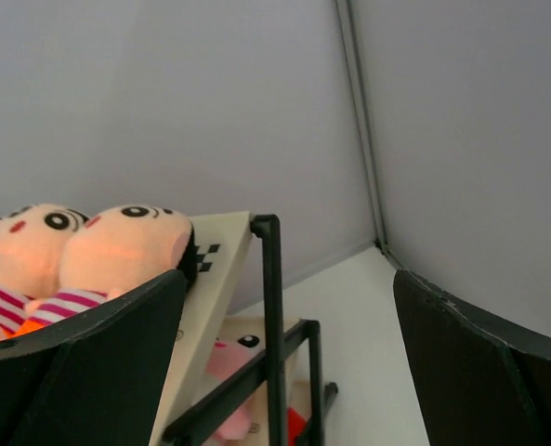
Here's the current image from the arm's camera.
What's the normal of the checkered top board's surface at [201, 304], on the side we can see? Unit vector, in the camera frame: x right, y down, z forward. (-0.24, -0.75, -0.62)
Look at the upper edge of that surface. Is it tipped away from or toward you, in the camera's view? Away from me.
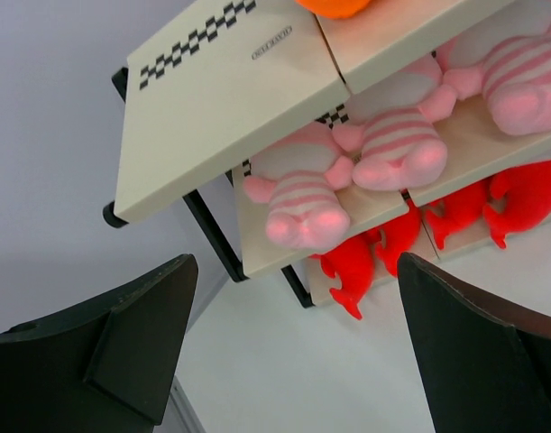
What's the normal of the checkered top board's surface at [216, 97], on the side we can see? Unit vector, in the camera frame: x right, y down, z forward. (-0.54, -0.39, -0.75)
